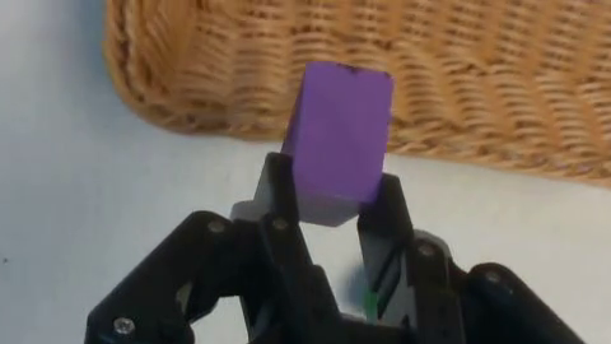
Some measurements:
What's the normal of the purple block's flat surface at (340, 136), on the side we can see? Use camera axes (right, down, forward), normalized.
[0.22, -0.38, -0.90]
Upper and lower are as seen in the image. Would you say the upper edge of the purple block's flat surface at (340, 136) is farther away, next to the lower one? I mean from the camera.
Yes.
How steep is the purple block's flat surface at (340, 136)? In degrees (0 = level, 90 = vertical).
48 deg.
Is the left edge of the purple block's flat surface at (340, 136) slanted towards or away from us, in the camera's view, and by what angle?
Towards by 17 deg.
